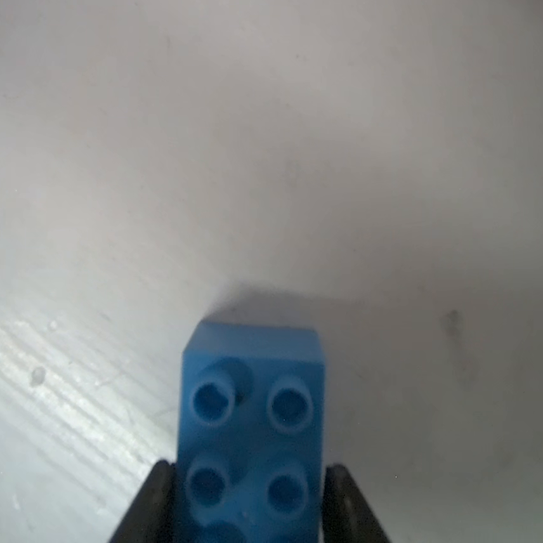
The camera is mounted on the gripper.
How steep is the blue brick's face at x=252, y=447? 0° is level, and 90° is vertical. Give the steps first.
Normal (right, down, forward): x=0.09, y=0.03, z=-1.00
Up: x=0.04, y=0.24, z=-0.97
Result: 12°
